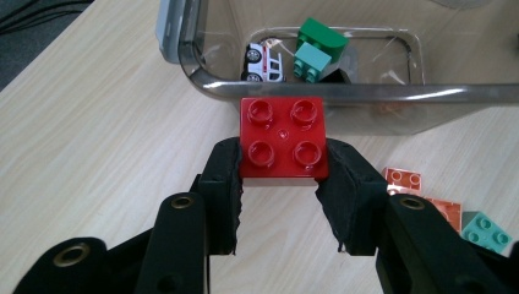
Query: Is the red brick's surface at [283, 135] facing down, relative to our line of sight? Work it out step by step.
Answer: Normal (right, down, forward): [0.01, -0.31, -0.95]
Result: no
